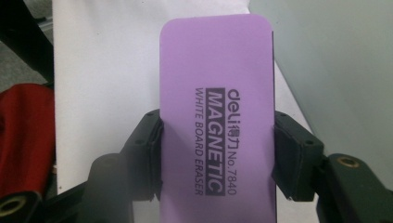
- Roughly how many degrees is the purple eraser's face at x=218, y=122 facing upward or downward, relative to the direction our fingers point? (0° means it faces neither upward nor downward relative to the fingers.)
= 19° up
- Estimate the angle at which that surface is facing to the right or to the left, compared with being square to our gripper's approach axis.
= 8° left
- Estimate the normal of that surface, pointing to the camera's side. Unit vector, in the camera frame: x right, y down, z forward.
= (-0.12, -0.03, -0.99)
